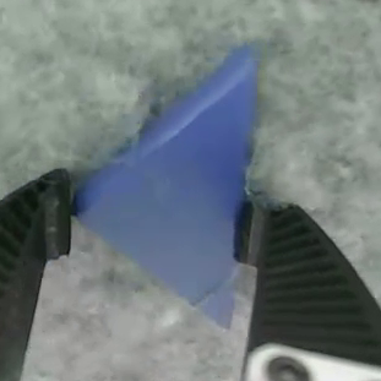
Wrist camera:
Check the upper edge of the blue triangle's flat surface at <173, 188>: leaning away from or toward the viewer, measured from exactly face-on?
toward the viewer

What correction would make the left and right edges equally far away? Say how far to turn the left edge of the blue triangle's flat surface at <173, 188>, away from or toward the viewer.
turn it away from the viewer by 3 degrees

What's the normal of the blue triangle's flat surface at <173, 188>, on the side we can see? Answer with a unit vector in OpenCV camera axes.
x=0.07, y=0.52, z=-0.85

